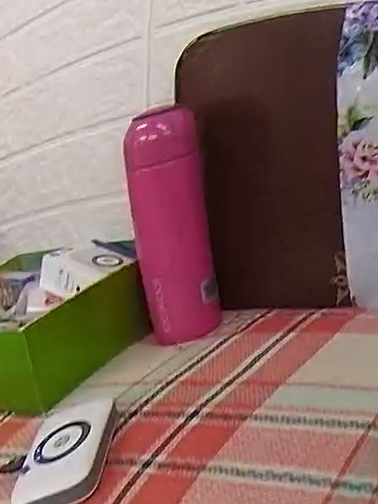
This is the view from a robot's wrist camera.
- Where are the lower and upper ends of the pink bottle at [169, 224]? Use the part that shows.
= [188, 340] and [161, 107]
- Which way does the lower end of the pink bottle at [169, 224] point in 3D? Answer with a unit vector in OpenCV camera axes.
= [0.19, 0.95, 0.23]
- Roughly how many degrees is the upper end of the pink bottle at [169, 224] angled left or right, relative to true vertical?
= Right by 1 deg
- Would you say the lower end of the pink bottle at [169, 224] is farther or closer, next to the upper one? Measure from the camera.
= Farther
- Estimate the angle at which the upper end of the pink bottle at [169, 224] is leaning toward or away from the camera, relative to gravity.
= 0 deg
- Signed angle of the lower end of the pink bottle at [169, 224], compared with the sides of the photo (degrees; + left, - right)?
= -7
